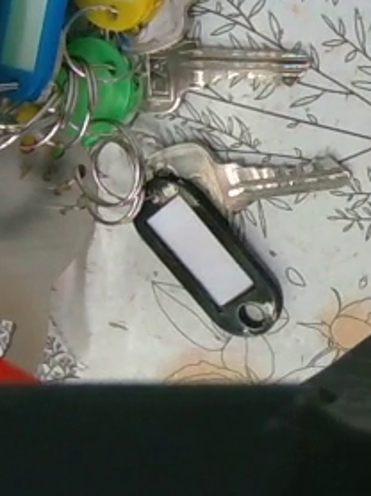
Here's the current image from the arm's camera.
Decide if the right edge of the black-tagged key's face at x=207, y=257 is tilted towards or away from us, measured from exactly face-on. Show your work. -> Normal (right, down, forward): (-0.53, 0.39, -0.75)
Result: towards
